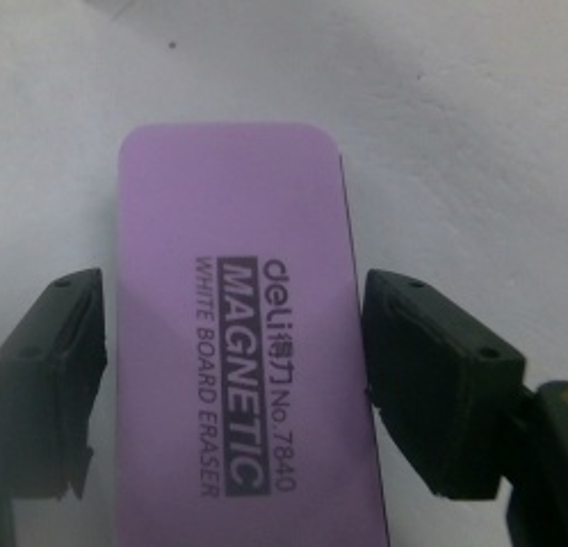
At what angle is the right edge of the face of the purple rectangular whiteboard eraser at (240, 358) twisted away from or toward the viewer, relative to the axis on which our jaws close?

0 deg

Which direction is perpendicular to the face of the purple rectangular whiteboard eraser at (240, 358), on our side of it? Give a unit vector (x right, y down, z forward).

x=0.19, y=-0.22, z=-0.96

